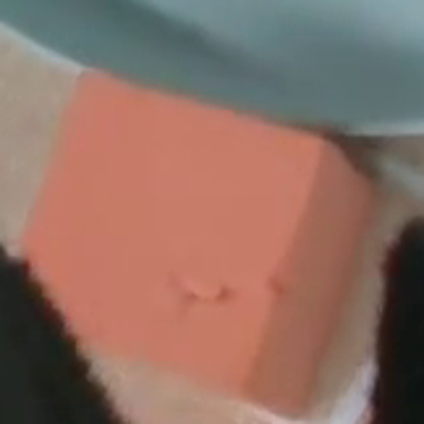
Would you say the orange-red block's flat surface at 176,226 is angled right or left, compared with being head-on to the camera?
Left.
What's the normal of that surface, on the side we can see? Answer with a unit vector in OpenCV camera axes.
x=-0.22, y=-0.15, z=-0.96
